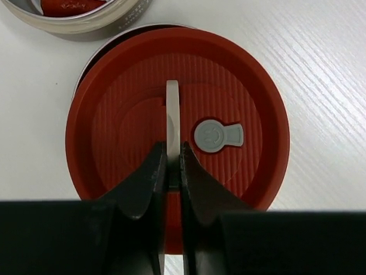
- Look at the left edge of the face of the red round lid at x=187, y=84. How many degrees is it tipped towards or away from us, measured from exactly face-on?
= away by 2 deg
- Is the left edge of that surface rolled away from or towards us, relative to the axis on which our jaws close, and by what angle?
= away by 3 deg
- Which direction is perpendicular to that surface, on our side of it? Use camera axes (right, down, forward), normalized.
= x=-0.04, y=-0.06, z=-1.00
